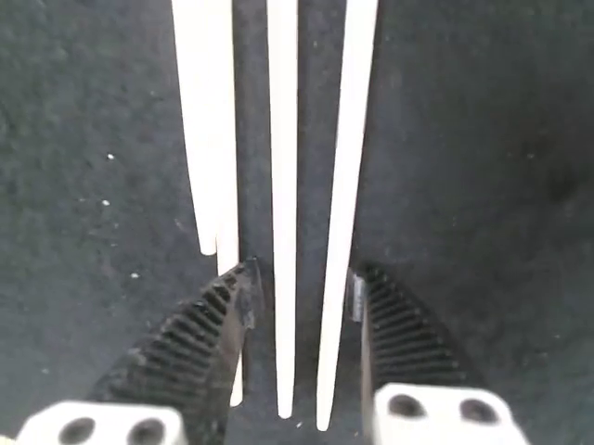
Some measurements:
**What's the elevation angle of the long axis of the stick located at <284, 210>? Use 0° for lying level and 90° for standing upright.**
1 degree

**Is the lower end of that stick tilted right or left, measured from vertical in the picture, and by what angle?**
0 degrees

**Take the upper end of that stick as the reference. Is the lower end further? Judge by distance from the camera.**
yes

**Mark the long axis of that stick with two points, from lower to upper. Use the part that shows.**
<285, 417> and <282, 0>

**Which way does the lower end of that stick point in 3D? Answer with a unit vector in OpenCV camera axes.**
(-0.01, 0.88, 0.47)

